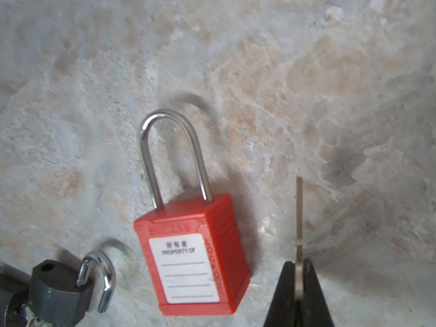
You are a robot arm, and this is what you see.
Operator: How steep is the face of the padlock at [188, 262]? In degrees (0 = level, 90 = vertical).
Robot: 0°.
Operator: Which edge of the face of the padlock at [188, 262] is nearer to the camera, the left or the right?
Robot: Right.
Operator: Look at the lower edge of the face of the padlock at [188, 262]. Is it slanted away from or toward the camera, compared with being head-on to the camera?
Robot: Away.
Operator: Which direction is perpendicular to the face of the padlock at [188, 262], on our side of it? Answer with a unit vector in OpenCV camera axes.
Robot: [-0.49, 0.23, -0.84]
